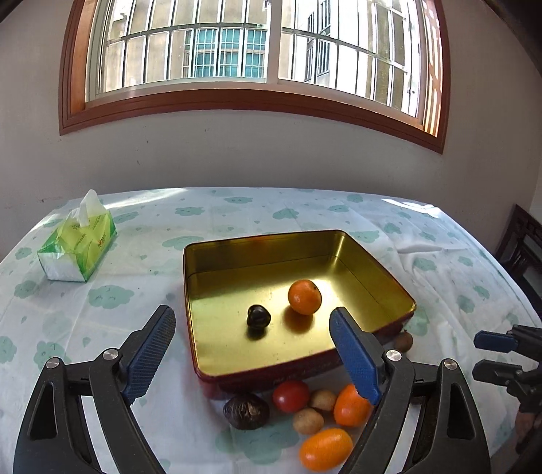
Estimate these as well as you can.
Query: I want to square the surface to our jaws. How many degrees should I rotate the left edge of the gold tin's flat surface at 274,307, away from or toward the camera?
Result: turn it 3° away from the camera
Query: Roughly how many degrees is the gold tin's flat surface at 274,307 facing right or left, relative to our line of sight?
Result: 10° right
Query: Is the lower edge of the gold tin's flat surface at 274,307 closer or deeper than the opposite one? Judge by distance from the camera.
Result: closer
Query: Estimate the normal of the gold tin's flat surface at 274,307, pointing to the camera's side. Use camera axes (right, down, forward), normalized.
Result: (0.11, -0.85, -0.52)
